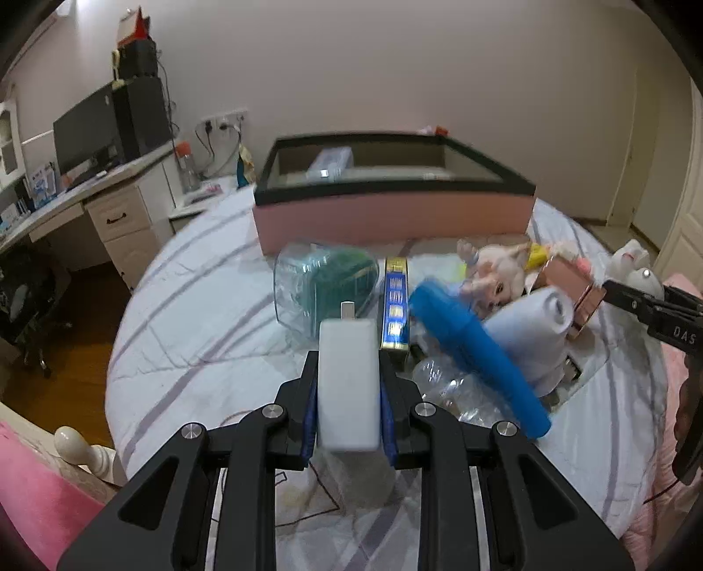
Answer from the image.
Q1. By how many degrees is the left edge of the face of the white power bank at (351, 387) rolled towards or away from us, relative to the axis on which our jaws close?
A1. away from us by 3 degrees

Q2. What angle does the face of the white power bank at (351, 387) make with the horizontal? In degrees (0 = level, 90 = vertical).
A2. 8 degrees

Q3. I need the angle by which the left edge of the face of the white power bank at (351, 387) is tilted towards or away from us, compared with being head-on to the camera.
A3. away from us by 1 degree

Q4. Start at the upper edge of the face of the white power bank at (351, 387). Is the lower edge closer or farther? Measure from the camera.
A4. closer

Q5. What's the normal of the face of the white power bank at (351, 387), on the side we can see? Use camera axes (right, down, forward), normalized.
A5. [-0.02, -0.64, -0.77]

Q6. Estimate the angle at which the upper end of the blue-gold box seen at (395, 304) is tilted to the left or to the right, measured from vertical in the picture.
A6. to the right by 1 degree

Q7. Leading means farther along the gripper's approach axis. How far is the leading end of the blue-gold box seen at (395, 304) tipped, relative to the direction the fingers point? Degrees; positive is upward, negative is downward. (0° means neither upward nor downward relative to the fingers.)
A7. 27

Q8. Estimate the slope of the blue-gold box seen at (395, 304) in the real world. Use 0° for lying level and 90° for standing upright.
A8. 0 degrees

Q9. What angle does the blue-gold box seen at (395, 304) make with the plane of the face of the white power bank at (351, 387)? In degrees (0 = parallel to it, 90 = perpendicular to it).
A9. 9 degrees

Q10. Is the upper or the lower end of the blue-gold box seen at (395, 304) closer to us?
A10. the lower end

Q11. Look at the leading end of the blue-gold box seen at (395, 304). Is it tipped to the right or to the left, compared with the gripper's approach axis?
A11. to the right

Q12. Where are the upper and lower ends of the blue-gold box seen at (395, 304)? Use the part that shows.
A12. (396, 257) and (394, 351)

